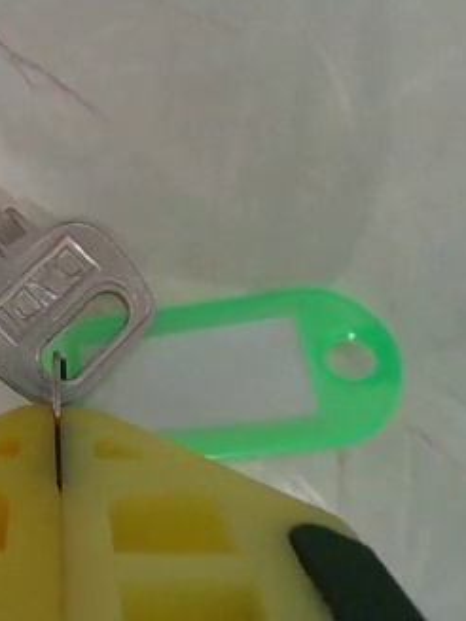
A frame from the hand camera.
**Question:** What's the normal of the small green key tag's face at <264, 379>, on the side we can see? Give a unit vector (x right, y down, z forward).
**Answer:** [0.01, 0.32, -0.95]

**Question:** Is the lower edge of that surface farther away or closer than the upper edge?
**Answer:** farther away

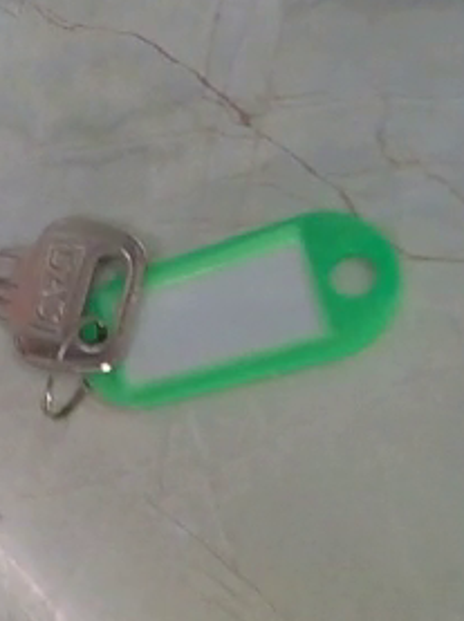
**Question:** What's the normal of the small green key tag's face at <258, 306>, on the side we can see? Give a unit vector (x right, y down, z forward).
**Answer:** [-0.18, -0.14, -0.97]

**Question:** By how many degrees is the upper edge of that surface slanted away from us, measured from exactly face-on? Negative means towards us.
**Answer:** 8

